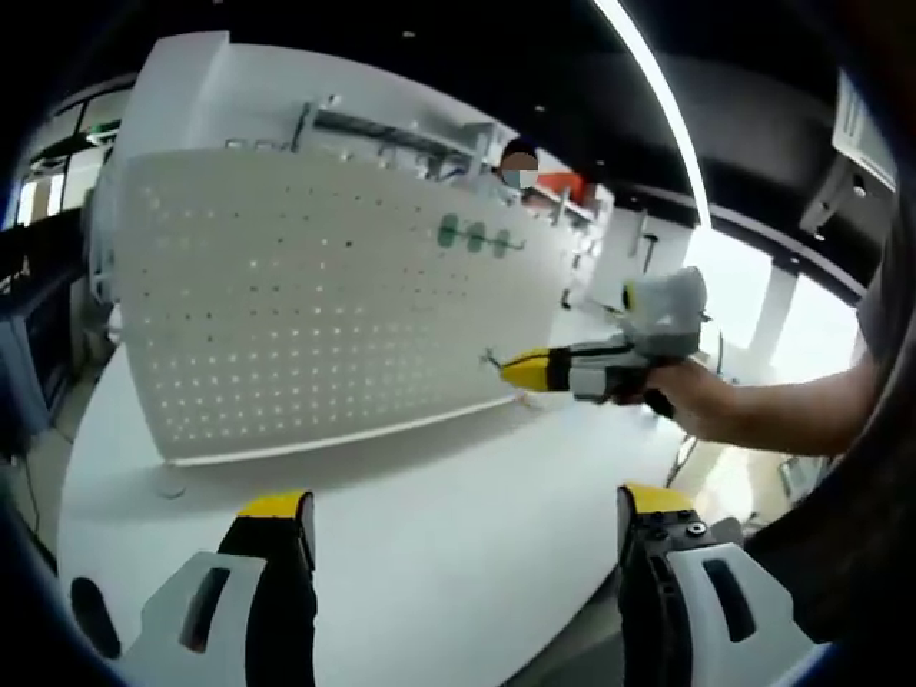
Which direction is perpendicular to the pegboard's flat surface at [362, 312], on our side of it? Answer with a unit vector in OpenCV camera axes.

x=0.60, y=0.42, z=-0.68

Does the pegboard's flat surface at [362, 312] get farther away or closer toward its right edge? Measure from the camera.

farther away

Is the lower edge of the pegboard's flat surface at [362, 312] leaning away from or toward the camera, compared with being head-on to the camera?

away

